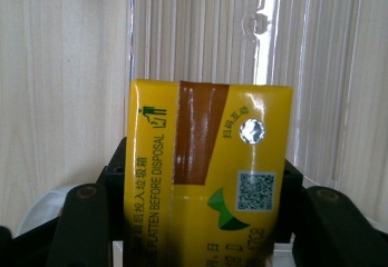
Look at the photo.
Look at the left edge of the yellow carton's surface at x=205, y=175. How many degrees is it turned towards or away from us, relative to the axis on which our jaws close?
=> 1° away
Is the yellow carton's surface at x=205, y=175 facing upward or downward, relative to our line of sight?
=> Down
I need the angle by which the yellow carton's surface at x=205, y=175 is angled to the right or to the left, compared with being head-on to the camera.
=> 8° right
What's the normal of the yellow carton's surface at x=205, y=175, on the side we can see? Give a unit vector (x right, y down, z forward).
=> x=0.09, y=0.11, z=-0.99
